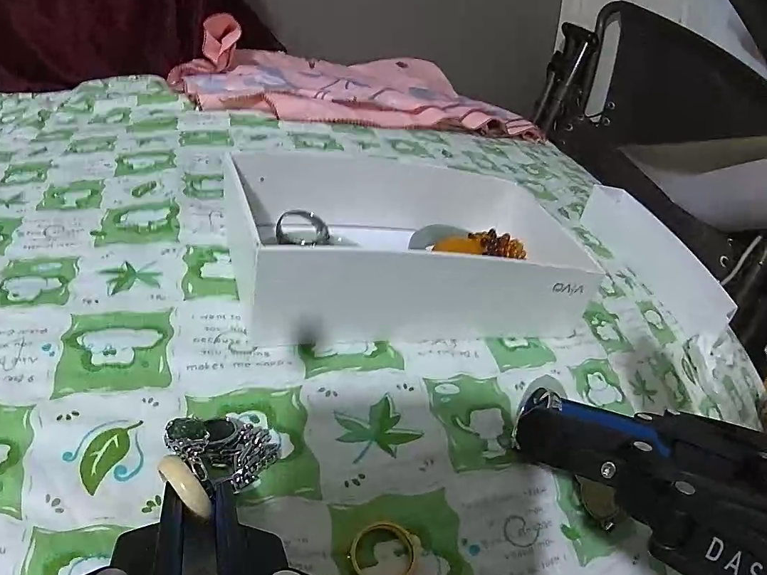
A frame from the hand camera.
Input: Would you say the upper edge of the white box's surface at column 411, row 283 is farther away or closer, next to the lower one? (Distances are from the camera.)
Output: Closer.
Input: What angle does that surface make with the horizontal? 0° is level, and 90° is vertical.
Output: 89°.
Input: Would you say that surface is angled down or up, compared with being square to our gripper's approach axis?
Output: Down.
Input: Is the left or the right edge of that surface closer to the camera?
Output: The left edge.
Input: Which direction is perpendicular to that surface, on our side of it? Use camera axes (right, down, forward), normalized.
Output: [0.35, 0.61, -0.71]
